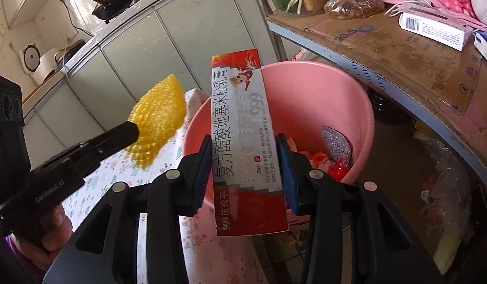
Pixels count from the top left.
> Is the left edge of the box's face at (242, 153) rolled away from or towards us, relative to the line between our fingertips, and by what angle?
Away by 7°.
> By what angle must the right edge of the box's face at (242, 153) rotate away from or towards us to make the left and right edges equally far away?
Turn it away from us by 8°.
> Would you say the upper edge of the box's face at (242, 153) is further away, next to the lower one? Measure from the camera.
Yep.
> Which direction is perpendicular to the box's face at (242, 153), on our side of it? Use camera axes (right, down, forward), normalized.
(-0.12, -0.32, -0.94)
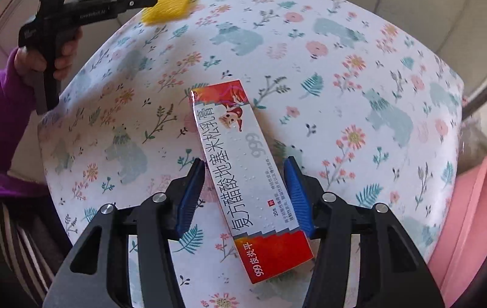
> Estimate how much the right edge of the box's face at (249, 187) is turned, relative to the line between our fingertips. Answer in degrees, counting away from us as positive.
1
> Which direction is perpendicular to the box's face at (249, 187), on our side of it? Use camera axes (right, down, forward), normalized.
(0.02, -0.29, -0.96)
